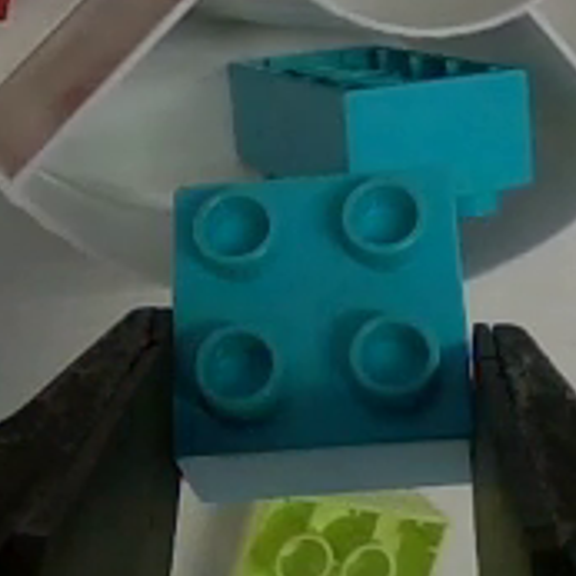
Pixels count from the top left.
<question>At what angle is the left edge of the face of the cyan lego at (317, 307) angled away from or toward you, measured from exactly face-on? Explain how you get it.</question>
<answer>Normal (right, down, forward): (-0.13, -0.34, -0.93)
Result: away by 7°</answer>
